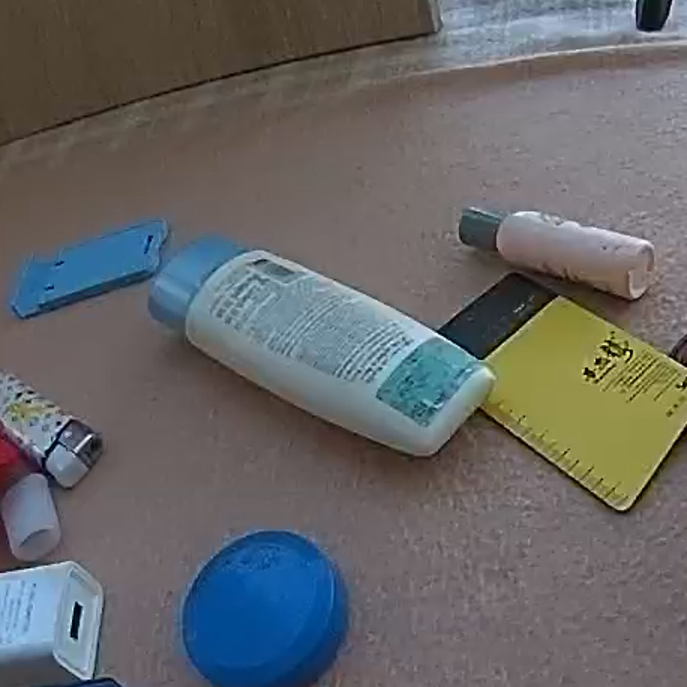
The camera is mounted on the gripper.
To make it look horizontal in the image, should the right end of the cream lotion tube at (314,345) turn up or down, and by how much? turn it 28° up
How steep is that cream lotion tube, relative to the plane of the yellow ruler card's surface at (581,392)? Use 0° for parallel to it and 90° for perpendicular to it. 6°
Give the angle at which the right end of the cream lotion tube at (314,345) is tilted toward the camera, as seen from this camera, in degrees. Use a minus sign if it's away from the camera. 41
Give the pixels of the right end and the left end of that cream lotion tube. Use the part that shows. (471,427) and (159,263)
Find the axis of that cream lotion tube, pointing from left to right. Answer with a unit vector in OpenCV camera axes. (0.71, 0.36, -0.61)
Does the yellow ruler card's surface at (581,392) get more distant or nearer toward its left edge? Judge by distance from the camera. more distant
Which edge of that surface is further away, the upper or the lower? upper
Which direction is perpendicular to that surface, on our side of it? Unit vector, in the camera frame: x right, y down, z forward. (-0.40, -0.63, -0.66)
